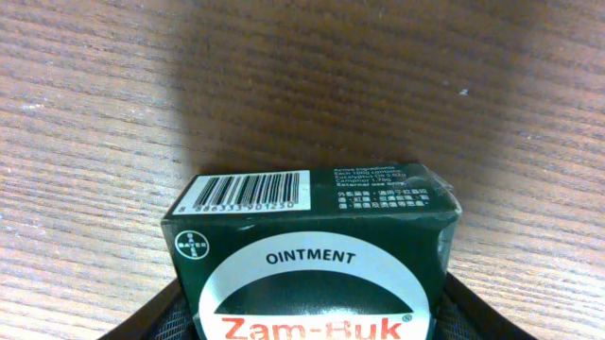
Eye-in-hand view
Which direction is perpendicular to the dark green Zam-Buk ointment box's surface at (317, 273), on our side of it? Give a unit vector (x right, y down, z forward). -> x=-0.01, y=0.32, z=-0.95
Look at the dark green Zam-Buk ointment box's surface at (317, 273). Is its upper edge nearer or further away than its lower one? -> Nearer.
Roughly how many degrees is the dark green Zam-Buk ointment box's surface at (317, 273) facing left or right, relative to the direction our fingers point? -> 0 degrees.
